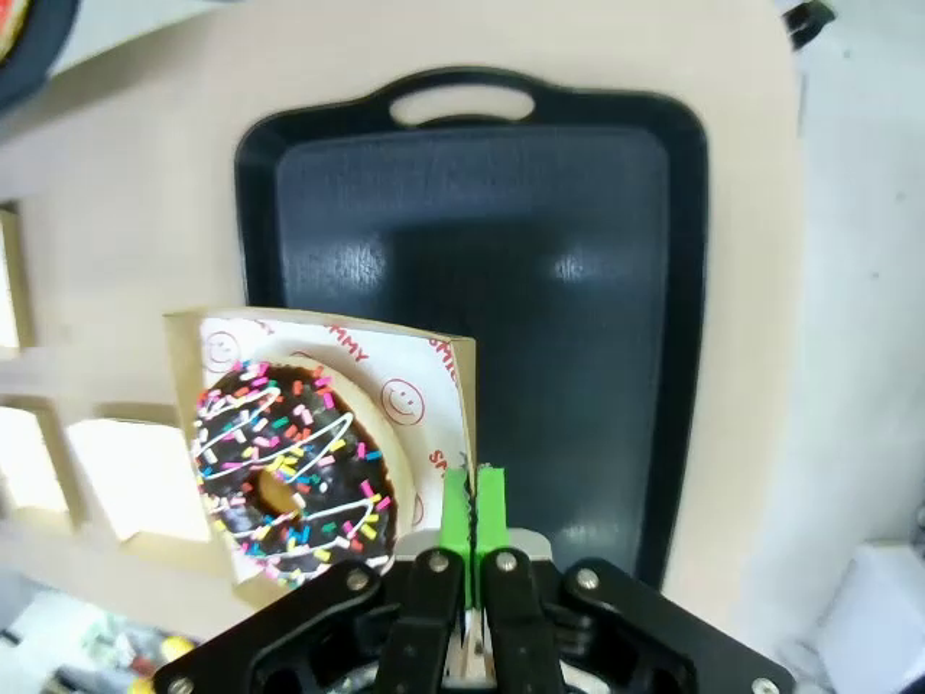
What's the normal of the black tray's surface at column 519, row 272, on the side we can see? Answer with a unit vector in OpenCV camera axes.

[-0.10, 0.26, -0.96]

